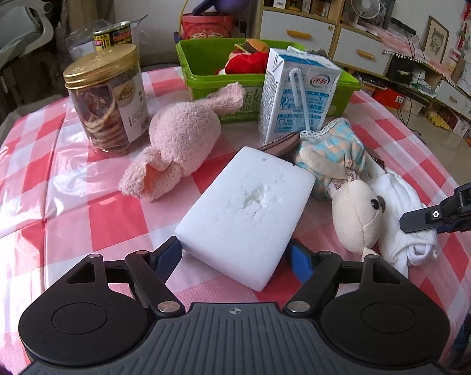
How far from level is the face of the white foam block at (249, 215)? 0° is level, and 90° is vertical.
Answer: 5°
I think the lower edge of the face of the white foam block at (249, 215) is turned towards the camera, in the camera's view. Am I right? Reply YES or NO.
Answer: YES
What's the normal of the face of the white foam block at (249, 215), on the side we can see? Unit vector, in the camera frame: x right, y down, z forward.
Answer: x=0.01, y=-0.57, z=-0.82
